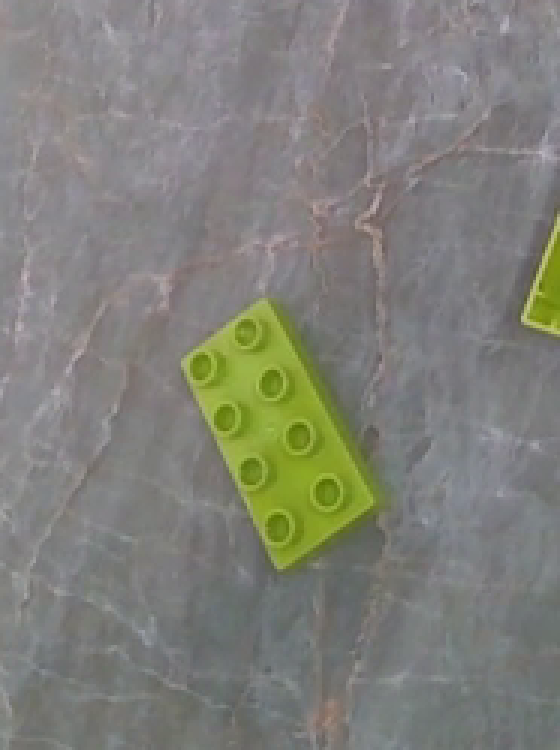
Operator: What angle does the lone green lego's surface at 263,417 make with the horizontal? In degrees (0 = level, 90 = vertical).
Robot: 1 degree.
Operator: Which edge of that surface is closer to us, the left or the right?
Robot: Right.
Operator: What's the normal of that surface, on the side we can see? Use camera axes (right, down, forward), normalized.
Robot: [-0.47, -0.12, -0.87]
